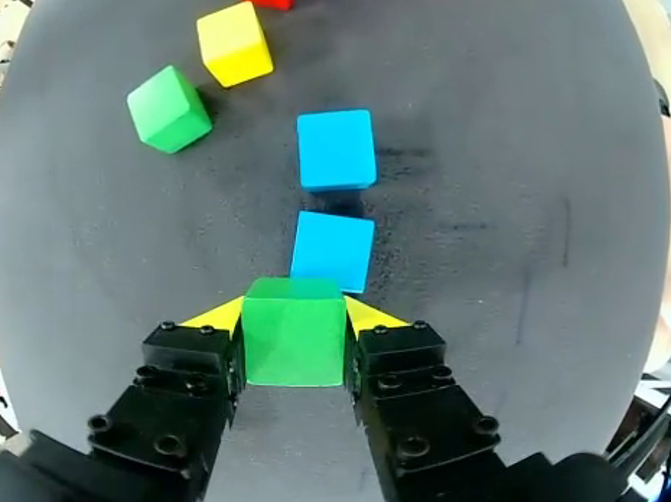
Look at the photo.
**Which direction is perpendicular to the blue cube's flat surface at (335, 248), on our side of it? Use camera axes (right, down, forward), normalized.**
[-0.03, 0.11, -0.99]

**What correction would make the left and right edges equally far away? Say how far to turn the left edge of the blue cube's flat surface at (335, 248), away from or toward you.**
turn it 2° toward me

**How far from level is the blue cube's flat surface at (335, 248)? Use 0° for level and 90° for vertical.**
2°

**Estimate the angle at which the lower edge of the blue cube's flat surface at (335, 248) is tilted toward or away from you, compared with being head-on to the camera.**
6° away from me

